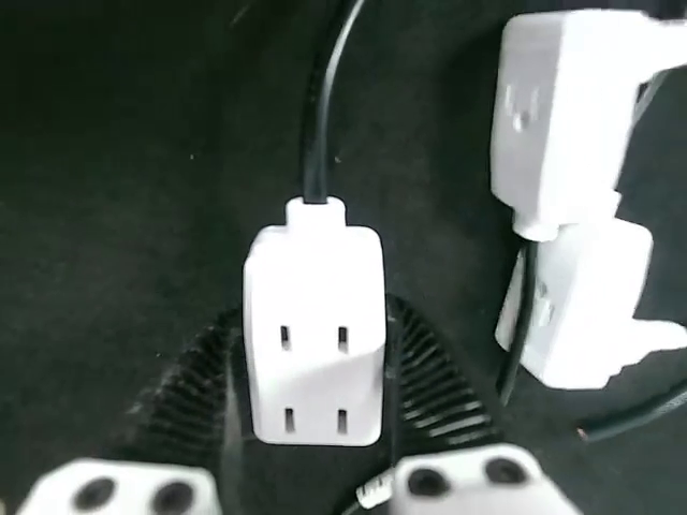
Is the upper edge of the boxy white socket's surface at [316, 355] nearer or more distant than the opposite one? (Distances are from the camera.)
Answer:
Nearer.
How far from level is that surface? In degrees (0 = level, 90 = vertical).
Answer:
12 degrees.
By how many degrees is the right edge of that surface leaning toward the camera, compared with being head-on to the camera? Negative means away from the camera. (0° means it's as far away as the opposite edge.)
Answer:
0
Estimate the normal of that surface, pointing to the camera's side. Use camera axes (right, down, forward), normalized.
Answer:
[0.04, 0.35, -0.94]
